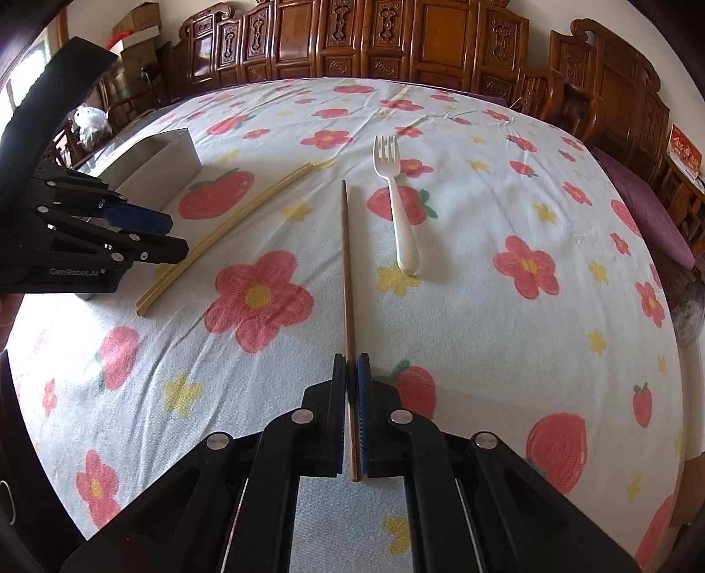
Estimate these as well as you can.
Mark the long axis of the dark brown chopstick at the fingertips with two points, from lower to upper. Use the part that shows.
(x=356, y=481) and (x=343, y=180)

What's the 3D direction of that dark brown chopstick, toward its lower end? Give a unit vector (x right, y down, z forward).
x=0.04, y=0.80, z=-0.60

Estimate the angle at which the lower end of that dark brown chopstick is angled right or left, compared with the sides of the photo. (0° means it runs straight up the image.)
Right by 2°.

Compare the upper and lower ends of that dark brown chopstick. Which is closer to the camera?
The lower end.

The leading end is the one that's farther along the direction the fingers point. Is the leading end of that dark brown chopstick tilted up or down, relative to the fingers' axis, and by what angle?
Up by 40°.

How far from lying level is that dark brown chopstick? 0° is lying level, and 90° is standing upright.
2°.

